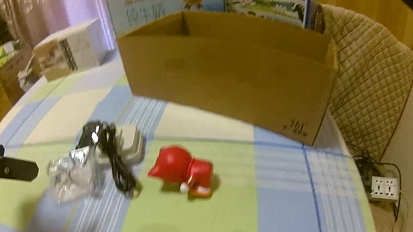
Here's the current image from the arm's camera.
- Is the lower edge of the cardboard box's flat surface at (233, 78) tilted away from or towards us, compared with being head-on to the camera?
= away
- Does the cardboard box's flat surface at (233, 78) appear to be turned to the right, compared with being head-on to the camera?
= no
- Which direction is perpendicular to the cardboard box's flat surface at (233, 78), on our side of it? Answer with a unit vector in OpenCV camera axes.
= (-0.44, 0.56, -0.70)
